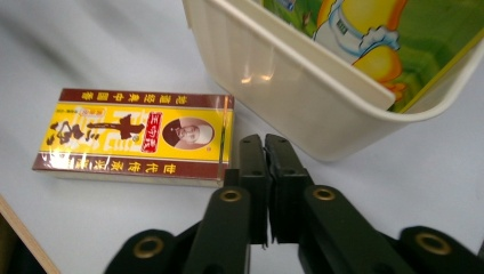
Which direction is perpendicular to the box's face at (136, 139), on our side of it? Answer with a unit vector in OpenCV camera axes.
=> [0.00, -0.37, -0.93]
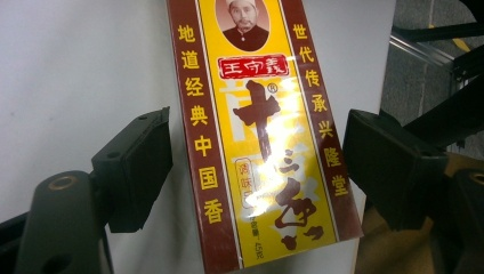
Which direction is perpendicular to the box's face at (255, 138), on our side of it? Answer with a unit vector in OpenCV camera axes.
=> [0.22, -0.24, -0.95]
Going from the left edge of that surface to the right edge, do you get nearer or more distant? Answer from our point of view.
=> more distant
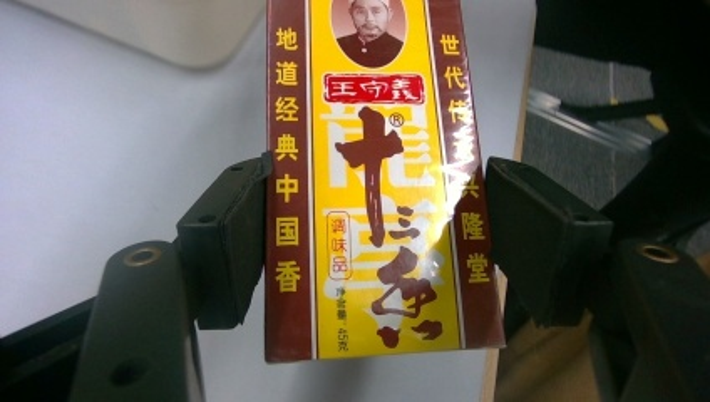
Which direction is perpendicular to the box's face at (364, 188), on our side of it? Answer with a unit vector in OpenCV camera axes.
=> [0.11, -0.23, -0.97]
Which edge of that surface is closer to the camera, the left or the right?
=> the left edge
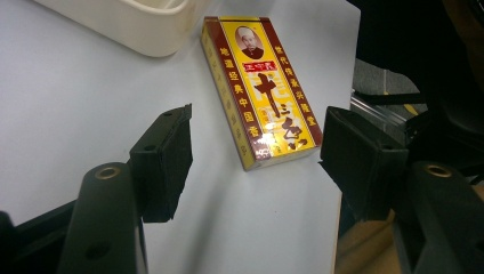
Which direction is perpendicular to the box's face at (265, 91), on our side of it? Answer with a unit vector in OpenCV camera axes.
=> [0.31, -0.40, -0.86]
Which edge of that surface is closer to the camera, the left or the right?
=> the left edge
